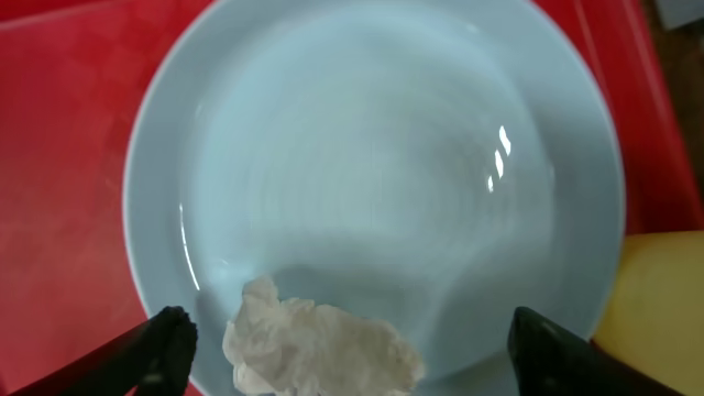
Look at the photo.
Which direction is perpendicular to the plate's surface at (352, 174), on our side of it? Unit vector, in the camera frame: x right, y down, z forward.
(0.19, 0.00, -0.98)
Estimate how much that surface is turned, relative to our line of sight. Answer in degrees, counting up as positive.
4
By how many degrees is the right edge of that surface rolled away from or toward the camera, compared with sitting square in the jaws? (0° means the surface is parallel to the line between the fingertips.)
11° away.
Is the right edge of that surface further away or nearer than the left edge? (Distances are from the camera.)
Further away.
